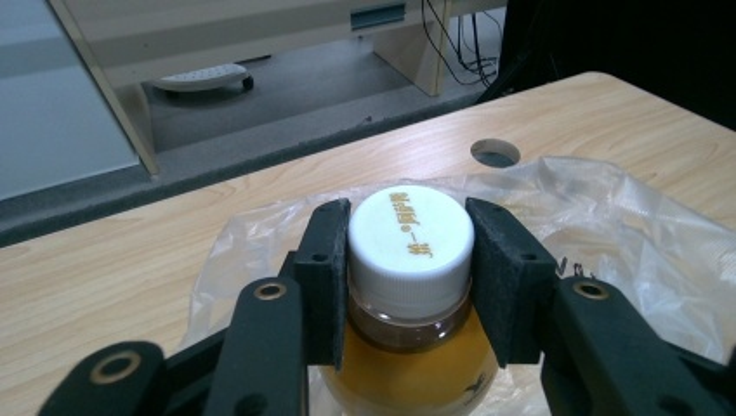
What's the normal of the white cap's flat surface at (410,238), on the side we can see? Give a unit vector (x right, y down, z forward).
(-0.01, -0.79, -0.62)

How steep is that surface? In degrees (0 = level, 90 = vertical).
7 deg.

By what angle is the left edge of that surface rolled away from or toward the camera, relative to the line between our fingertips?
0 deg.

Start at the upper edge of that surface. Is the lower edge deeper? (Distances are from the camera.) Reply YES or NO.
NO

